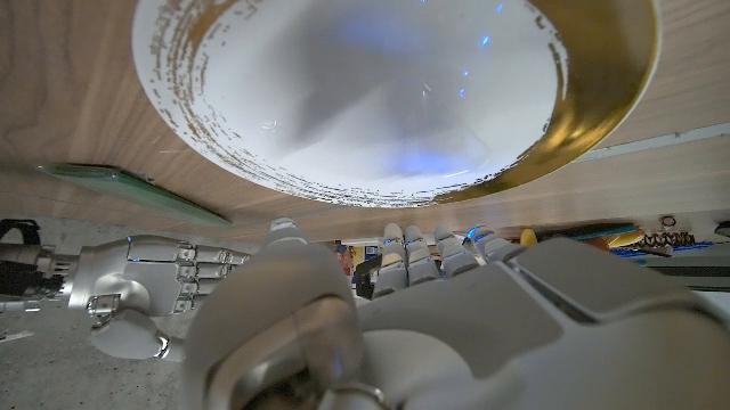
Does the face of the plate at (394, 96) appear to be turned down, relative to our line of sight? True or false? true
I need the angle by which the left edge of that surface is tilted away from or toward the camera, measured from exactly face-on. 0 degrees
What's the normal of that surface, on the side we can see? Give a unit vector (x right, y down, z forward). [-0.04, 0.96, -0.27]
